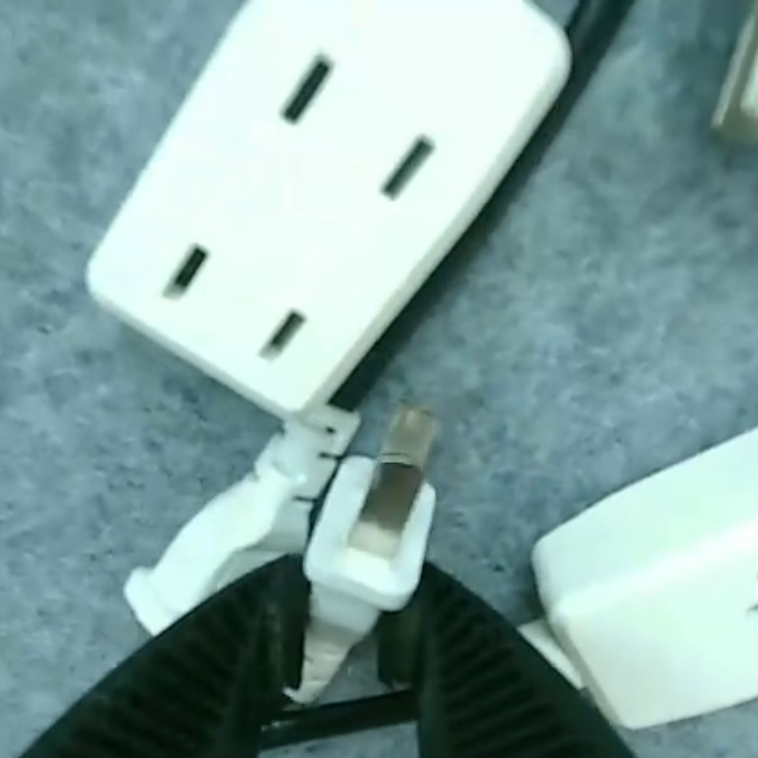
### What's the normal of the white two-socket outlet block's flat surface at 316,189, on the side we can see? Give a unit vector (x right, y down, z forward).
x=-0.04, y=0.37, z=-0.93

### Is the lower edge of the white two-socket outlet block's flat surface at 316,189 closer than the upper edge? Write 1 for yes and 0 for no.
0

